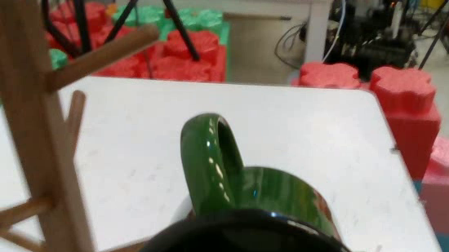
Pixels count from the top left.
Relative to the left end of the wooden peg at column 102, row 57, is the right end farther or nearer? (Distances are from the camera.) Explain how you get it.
Ends: right column 158, row 31; left column 44, row 85
Axis, left to right (right, down, forward): [0.87, -0.35, -0.34]
Result: nearer

